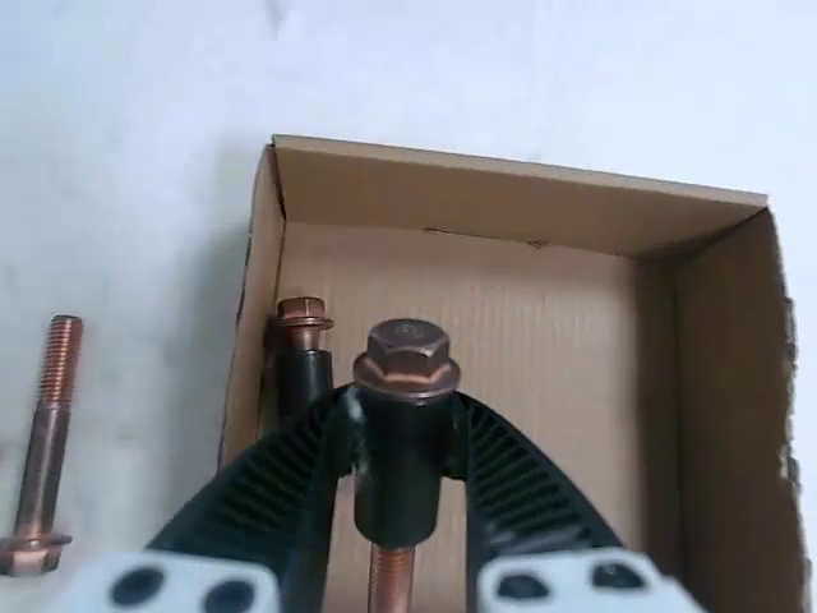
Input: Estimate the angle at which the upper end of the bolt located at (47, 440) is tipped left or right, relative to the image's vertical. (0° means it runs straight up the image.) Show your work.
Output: Ends: upper (68, 316); lower (28, 574)
Result: 9° right.
